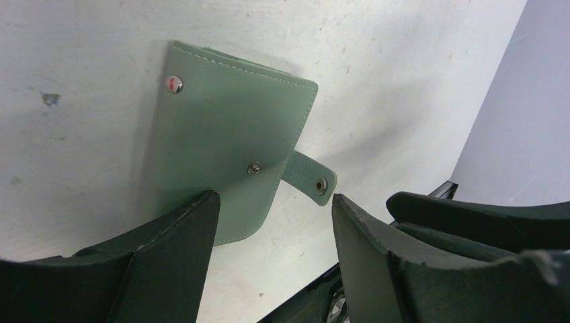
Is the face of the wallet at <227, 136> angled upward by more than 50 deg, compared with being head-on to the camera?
Nope
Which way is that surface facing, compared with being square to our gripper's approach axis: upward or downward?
Up
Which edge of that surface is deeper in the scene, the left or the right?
Right
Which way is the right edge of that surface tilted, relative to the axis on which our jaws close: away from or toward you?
Away
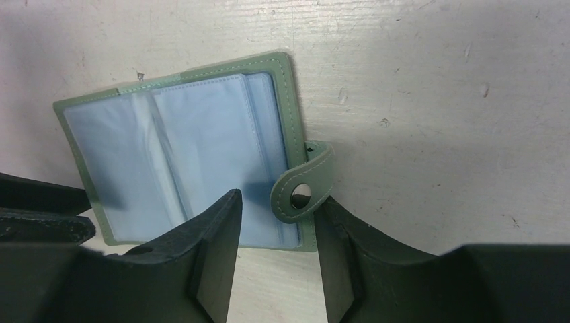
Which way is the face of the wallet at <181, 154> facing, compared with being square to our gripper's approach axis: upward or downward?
Up
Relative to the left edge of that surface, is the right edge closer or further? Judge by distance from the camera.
Closer
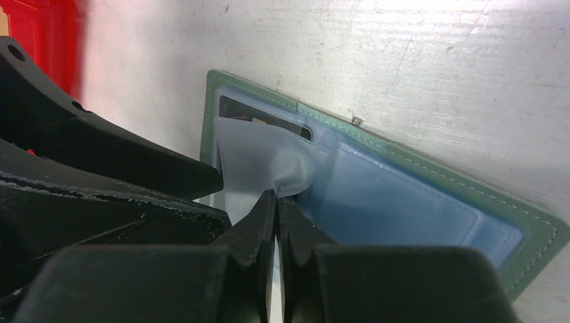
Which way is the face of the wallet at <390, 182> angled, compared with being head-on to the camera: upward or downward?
Down
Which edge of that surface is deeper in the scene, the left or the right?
Left
